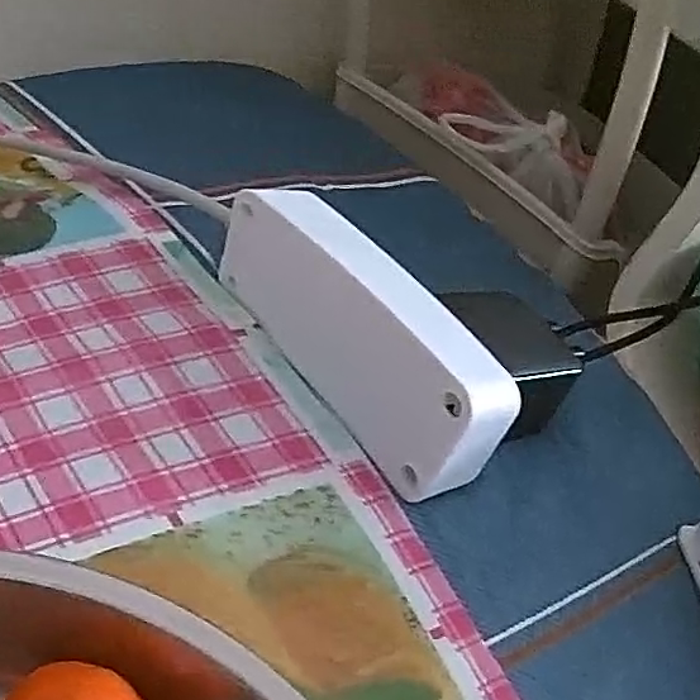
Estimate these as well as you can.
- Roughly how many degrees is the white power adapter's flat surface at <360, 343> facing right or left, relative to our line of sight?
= 43 deg left
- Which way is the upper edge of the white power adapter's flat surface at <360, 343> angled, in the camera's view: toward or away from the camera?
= toward
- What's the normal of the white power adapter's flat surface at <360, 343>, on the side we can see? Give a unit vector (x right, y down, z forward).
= (-0.69, 0.13, -0.71)
